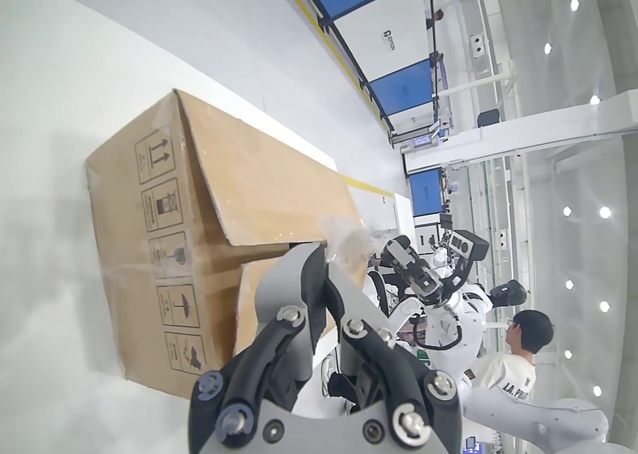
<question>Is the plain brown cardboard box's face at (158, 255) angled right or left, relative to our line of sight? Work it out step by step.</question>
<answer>Normal (right, down, forward): [-0.45, 0.00, -0.89]
Result: Left</answer>
